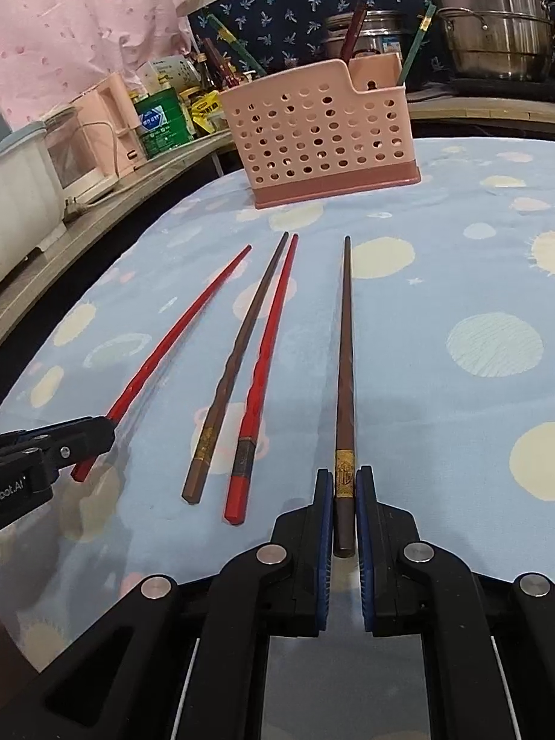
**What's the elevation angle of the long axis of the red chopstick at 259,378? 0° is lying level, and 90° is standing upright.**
1 degree

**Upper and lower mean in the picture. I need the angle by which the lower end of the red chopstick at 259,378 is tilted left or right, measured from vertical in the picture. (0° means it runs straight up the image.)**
left by 12 degrees

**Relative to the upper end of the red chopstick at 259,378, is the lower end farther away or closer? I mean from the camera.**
closer

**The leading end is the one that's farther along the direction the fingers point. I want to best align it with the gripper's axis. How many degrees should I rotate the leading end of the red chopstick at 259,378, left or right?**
turn it left by 1 degree

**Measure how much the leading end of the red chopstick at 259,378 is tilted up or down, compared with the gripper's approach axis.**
up by 35 degrees

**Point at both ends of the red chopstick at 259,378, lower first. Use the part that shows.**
232,524 and 296,234

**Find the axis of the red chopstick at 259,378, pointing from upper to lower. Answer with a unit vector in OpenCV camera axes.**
(-0.14, 0.73, -0.67)

